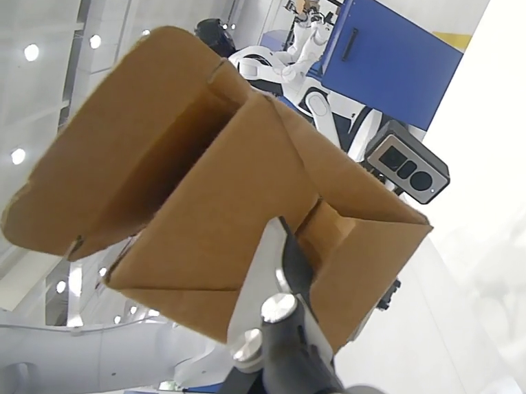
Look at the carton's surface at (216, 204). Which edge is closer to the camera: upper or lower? the upper edge
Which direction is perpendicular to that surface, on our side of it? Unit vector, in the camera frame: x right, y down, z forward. [0.03, 0.23, -0.97]
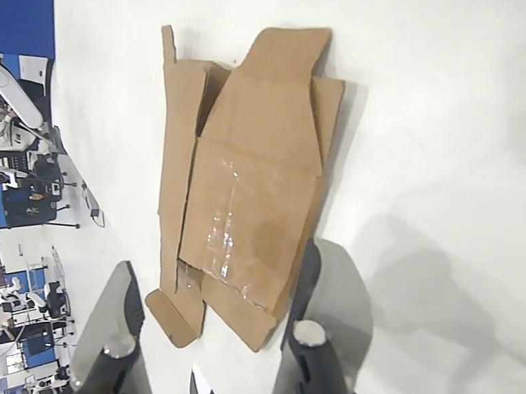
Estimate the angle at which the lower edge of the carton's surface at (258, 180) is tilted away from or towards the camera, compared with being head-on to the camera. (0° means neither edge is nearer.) 1° away from the camera
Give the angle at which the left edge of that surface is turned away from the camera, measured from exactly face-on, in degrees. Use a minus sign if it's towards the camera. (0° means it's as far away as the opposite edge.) 43
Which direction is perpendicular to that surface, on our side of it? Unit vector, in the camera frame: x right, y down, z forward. [-0.67, 0.04, -0.74]
